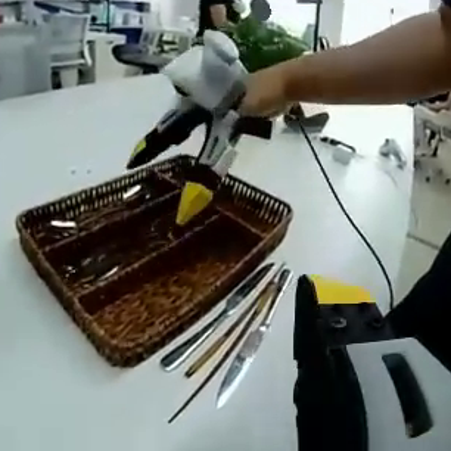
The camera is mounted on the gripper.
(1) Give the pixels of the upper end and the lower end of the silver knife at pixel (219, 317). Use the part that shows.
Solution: (268, 261) and (164, 369)
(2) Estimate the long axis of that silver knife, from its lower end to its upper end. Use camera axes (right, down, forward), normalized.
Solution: [0.52, -0.45, 0.73]
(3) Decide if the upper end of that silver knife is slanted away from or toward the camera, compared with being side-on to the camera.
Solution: Away
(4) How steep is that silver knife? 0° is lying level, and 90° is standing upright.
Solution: 0 degrees
